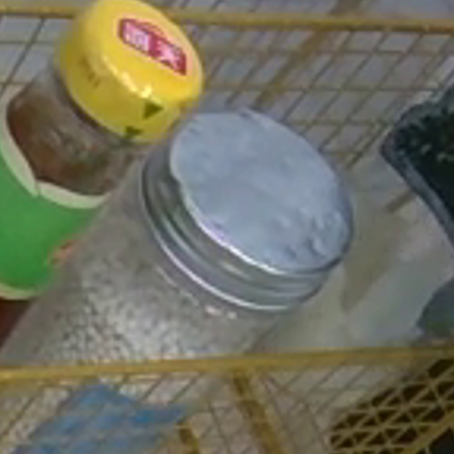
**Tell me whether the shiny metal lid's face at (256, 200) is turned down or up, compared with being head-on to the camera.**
up

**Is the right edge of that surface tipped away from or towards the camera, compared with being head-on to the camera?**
away

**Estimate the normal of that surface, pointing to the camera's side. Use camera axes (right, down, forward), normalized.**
[0.55, -0.58, -0.60]

